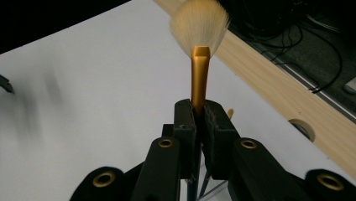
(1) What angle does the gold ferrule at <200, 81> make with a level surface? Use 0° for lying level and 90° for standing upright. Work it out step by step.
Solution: Ends: upper <203, 46>; lower <197, 115>
Axis, lower to upper (right, down, forward): x=0.04, y=-0.91, z=-0.41
Up: x=-0.10, y=-0.52, z=-0.85
Result: 55 deg
